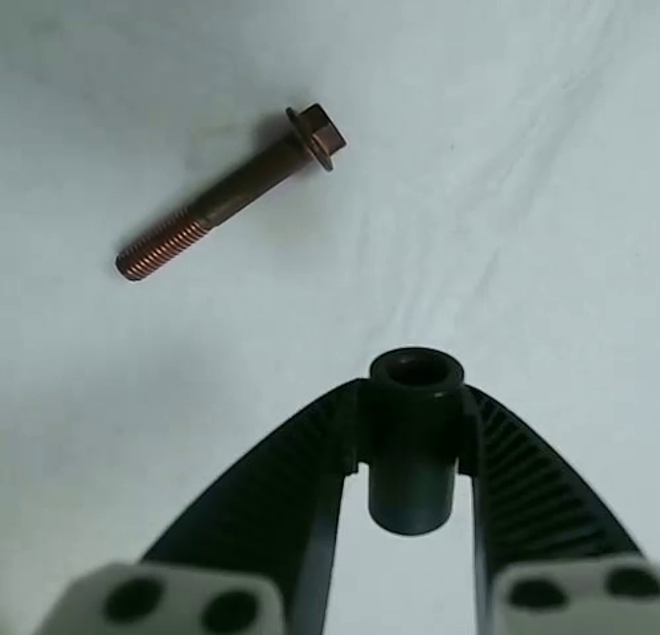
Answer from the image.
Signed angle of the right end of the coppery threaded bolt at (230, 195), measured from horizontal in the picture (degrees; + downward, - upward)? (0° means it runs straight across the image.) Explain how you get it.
Ends: right (331, 121); left (122, 274)
Result: -36
